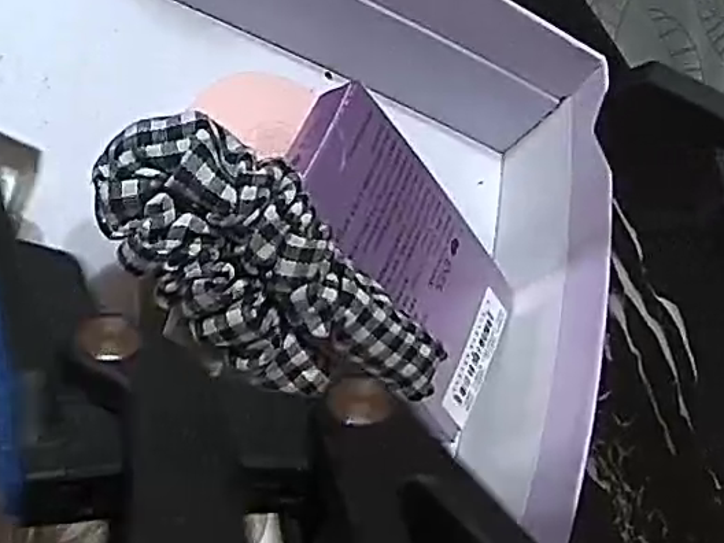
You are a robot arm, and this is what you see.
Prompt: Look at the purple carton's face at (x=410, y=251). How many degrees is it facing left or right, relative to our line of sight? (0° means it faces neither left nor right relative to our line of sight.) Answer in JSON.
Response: {"direction": "right", "degrees": 51}

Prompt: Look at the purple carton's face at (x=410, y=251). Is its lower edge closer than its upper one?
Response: yes

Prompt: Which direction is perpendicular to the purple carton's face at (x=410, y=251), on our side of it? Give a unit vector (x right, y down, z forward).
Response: (0.74, -0.07, -0.67)

